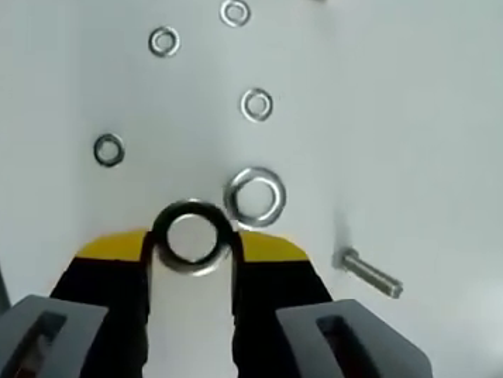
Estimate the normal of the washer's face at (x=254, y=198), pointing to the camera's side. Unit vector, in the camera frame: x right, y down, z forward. x=0.19, y=0.10, z=-0.98
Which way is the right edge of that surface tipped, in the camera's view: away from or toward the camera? away
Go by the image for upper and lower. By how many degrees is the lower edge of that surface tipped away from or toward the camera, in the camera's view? away by 8 degrees
